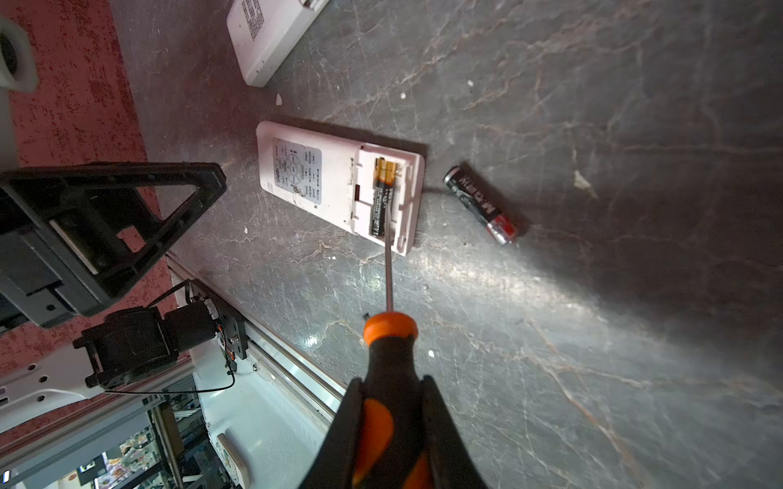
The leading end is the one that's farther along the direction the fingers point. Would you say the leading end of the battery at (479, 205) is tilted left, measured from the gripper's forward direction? Yes
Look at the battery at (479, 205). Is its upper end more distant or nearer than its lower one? More distant
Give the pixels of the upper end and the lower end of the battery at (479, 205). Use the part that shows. (449, 170) and (511, 241)
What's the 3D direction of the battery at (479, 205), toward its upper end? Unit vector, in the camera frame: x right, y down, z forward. [-0.60, -0.76, 0.24]
